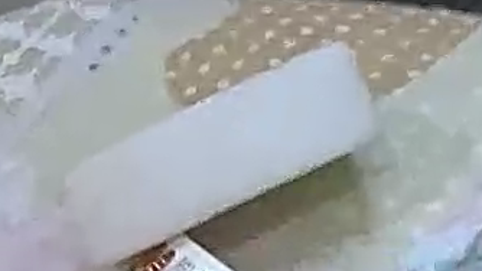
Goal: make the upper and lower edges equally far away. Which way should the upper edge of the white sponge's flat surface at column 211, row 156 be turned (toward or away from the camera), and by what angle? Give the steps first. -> Normal (right, down, forward): [0.05, -0.12, -0.99]
Result: turn it 5° toward the camera
